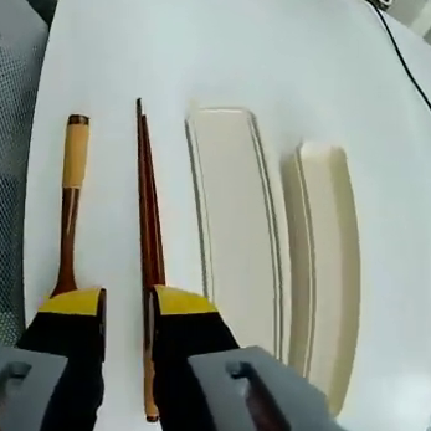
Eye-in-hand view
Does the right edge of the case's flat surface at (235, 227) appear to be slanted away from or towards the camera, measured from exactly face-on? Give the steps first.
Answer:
Normal (right, down, forward): [0.30, -0.17, -0.94]
Result: away
